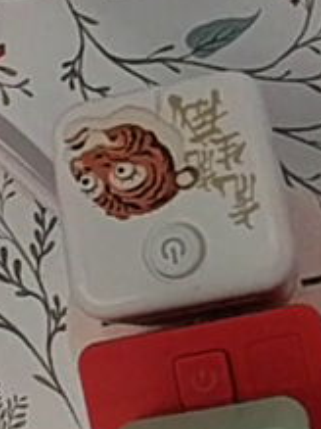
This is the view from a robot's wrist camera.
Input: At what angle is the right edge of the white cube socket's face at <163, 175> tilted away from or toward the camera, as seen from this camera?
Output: Toward by 11°
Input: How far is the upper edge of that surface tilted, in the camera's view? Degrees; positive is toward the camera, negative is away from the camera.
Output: -13
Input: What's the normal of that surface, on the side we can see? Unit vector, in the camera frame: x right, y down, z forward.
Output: [-0.20, -0.17, -0.97]
